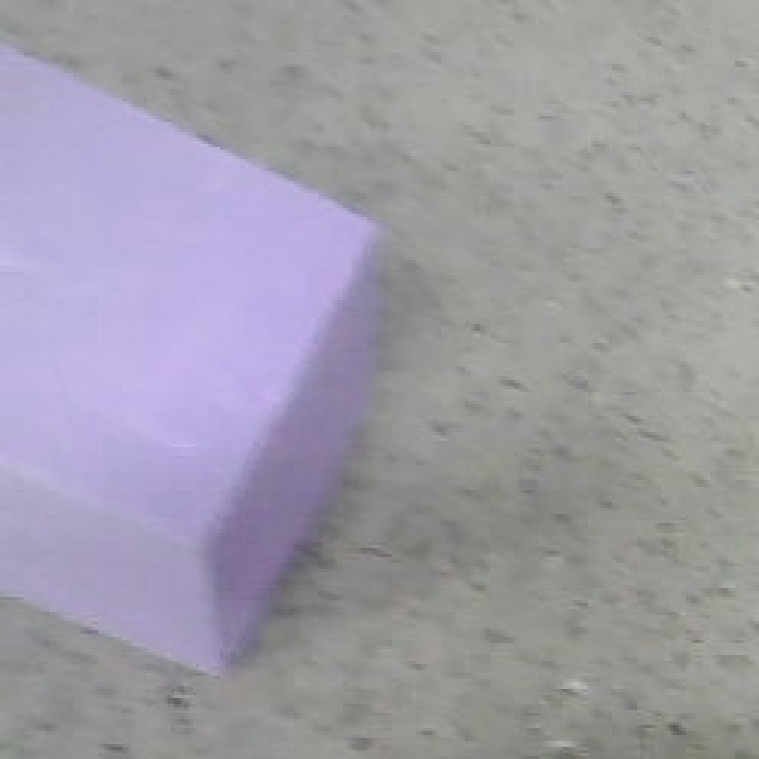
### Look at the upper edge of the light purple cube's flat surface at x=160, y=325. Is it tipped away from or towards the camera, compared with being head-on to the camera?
away

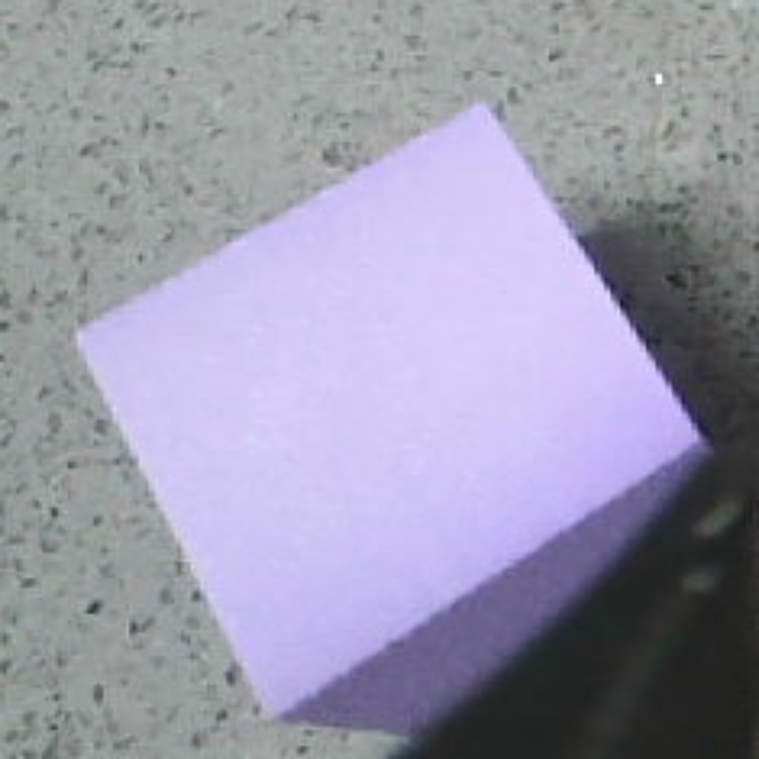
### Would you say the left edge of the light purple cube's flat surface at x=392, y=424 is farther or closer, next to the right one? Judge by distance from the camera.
farther

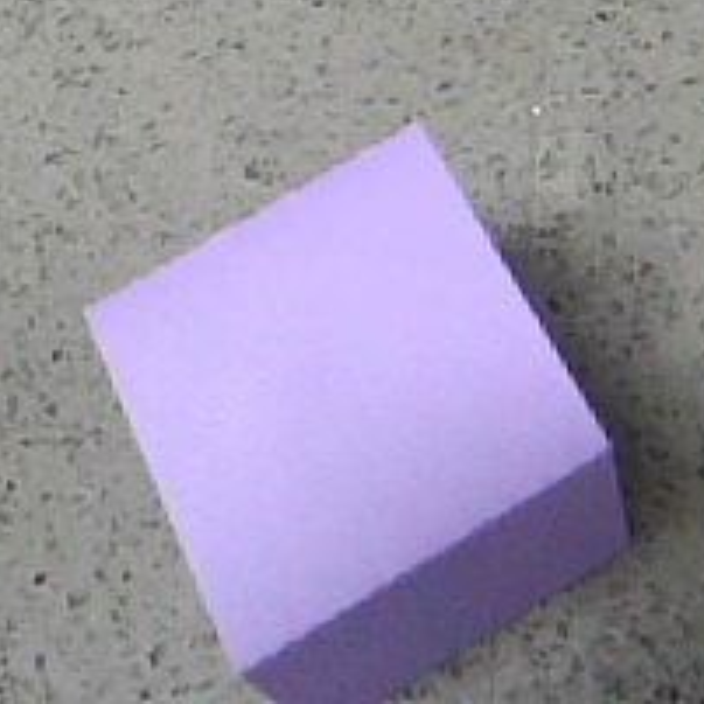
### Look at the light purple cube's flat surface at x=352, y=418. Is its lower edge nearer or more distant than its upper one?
nearer

